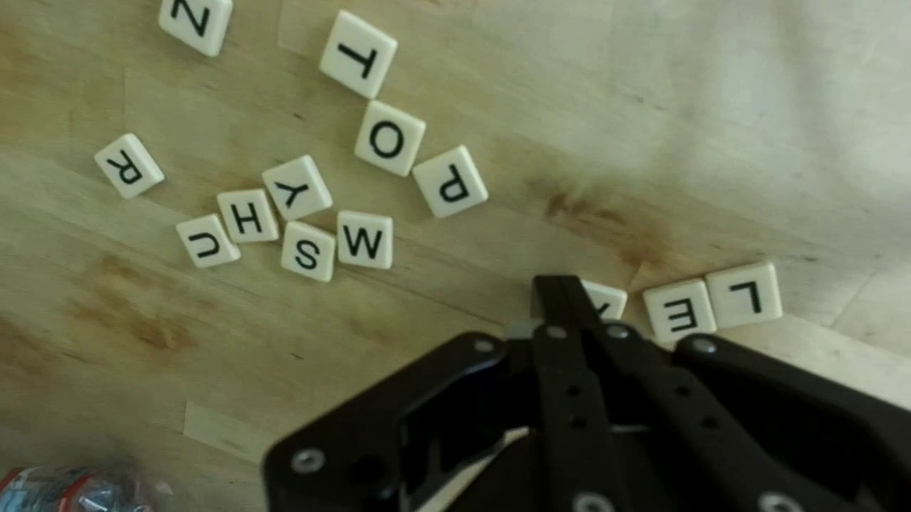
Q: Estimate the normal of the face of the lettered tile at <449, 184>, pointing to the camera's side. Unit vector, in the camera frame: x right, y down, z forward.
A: x=-0.22, y=0.37, z=-0.90
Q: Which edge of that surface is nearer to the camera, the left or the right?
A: the right edge
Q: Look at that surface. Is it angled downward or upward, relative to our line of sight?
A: downward
